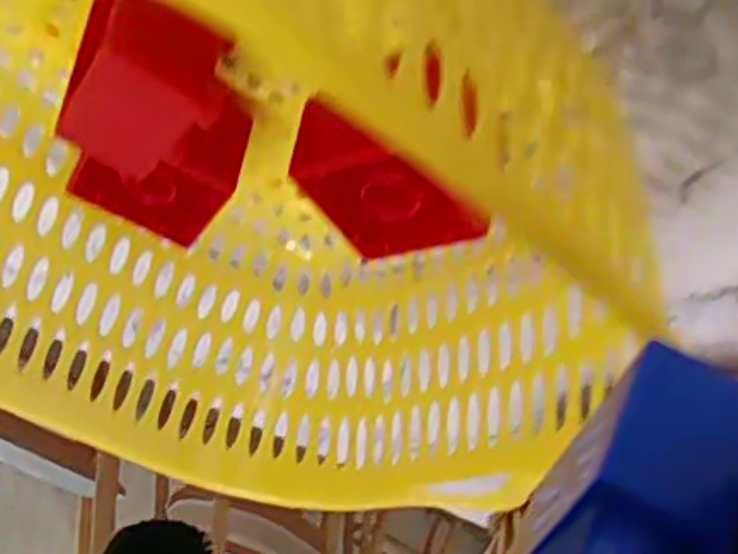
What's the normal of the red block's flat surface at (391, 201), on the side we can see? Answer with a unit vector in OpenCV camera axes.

[-0.15, 0.82, -0.56]

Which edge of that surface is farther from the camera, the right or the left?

The left edge.

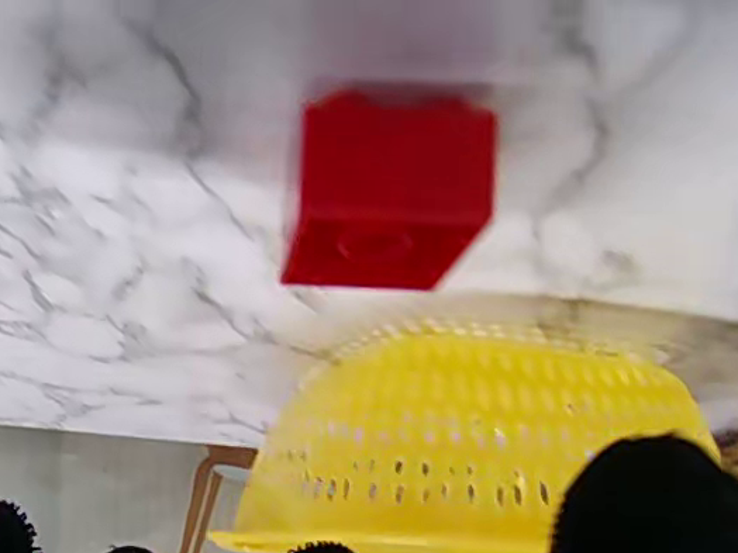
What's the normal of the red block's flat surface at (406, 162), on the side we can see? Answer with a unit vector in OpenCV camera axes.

[0.25, -0.47, -0.85]

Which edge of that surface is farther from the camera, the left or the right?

The right edge.

